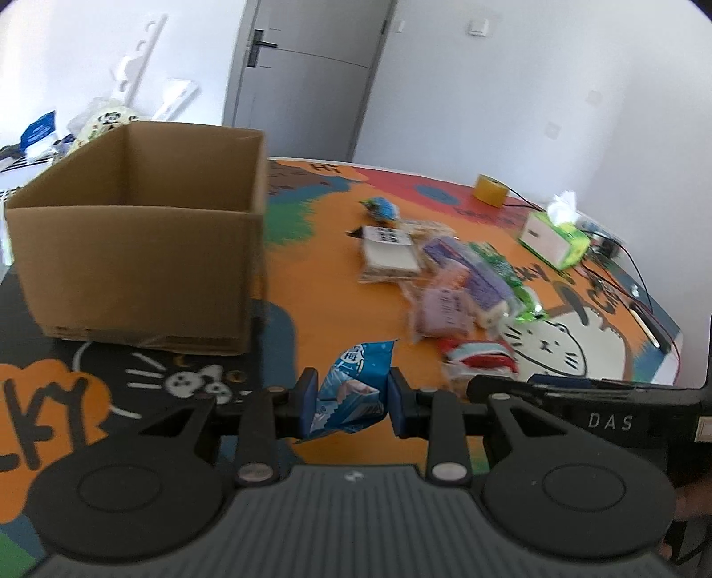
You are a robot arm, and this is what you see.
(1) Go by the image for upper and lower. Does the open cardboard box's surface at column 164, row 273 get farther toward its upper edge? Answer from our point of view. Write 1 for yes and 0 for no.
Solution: 0
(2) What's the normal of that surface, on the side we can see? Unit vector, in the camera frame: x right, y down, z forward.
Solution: [0.21, 0.62, -0.76]
